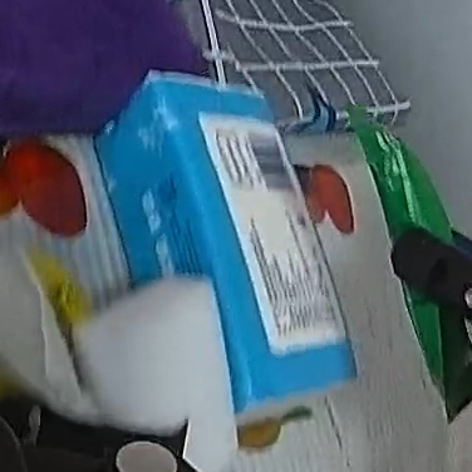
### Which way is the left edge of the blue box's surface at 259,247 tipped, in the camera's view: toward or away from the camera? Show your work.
Normal (right, down, forward): [0.68, -0.44, -0.59]
Result: Toward the camera

